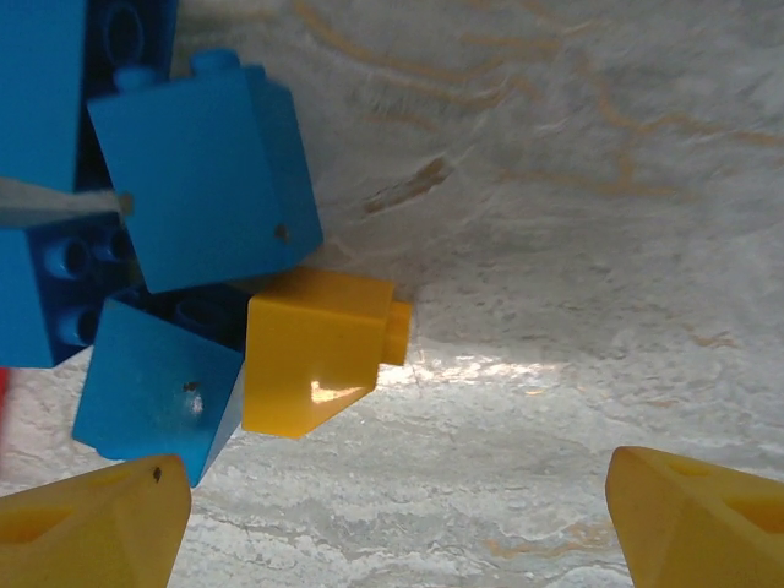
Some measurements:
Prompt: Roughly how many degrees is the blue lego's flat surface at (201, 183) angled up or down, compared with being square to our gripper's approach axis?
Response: 9 degrees up

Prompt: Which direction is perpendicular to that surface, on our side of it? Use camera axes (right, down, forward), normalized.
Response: (-0.06, 0.28, -0.96)

